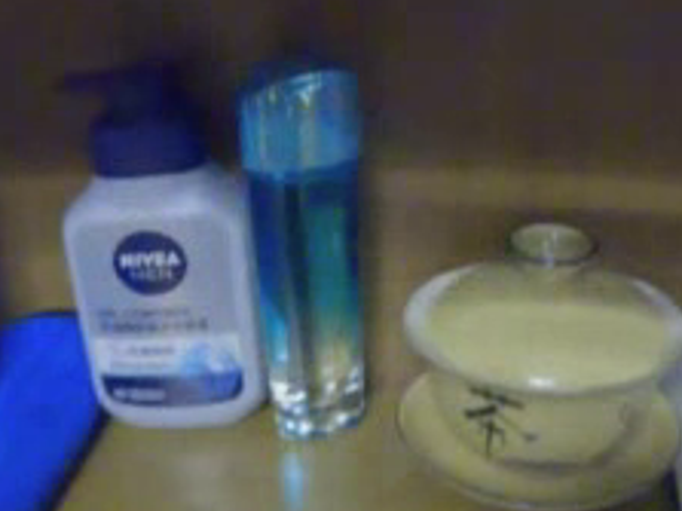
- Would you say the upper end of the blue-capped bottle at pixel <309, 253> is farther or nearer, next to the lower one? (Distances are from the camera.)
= nearer
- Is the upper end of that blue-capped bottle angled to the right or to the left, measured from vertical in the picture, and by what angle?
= 4° left
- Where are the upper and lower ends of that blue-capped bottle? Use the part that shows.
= <297, 68> and <325, 438>
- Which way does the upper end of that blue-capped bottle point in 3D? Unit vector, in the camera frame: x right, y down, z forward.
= x=-0.04, y=-0.86, z=-0.51
